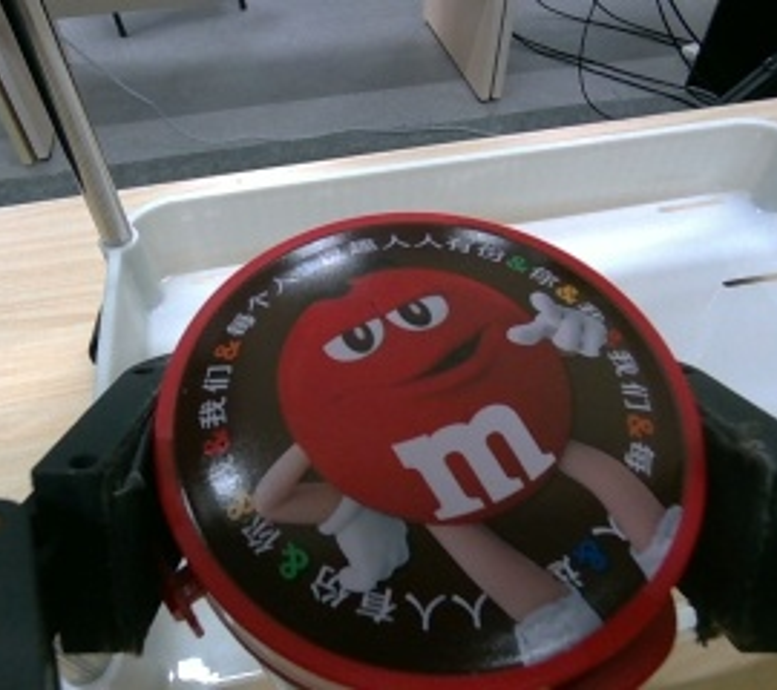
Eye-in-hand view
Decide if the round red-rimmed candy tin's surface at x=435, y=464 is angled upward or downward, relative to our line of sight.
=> up
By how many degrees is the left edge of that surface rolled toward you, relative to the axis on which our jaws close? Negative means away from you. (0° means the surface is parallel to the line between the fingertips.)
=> 0
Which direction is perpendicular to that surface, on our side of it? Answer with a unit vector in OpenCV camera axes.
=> [0.04, -0.57, -0.82]
